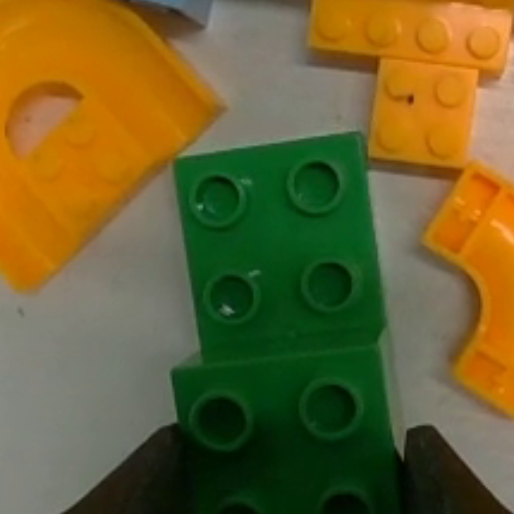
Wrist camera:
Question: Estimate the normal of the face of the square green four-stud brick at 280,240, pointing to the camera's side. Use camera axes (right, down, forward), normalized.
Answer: [-0.14, 0.03, -0.99]

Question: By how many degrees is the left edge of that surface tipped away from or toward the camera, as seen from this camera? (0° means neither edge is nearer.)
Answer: away by 6 degrees

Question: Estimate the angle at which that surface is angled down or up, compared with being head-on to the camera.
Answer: down by 1 degree

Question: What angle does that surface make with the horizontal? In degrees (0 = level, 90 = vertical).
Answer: 4 degrees

